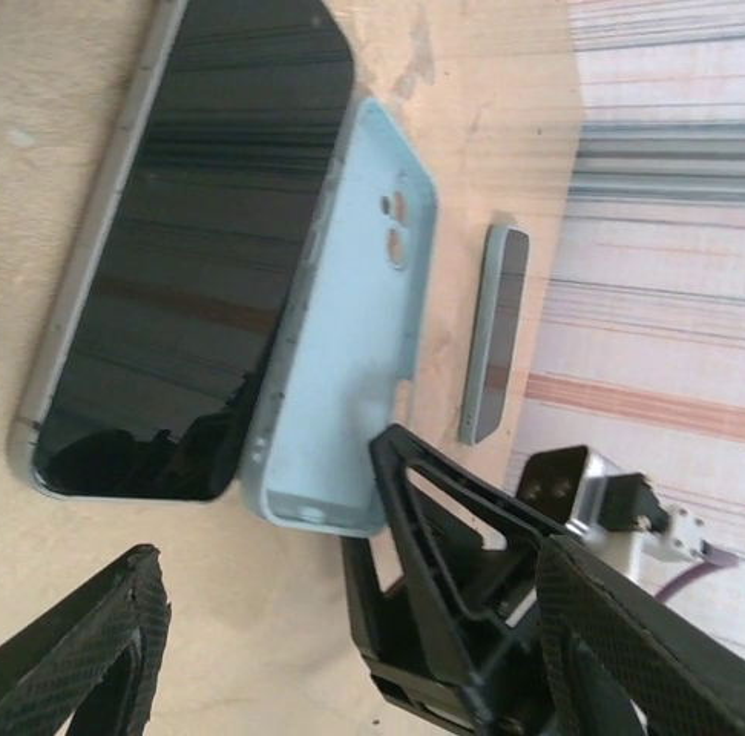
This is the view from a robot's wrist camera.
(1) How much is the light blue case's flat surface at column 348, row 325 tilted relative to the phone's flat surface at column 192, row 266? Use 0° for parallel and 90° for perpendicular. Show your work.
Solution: Normal (right, down, forward): (0.85, 0.12, -0.51)
Other normal: (0.87, 0.19, -0.45)
Result: 5 deg
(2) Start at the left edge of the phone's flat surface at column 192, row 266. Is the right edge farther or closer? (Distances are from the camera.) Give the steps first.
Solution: Normal (right, down, forward): (0.87, 0.19, -0.45)
Result: Farther
